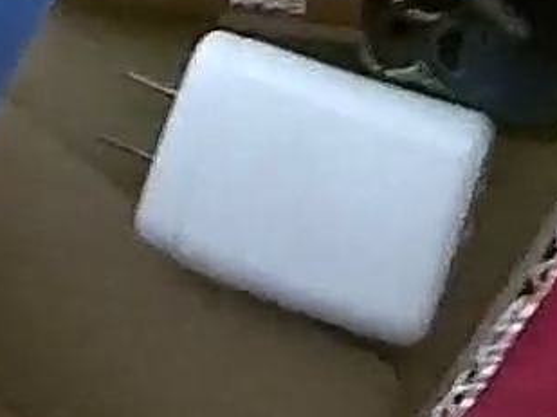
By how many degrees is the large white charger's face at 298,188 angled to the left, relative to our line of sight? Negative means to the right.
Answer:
17
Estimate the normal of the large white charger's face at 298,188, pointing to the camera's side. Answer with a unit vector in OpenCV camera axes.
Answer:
(-0.31, 0.11, -0.94)
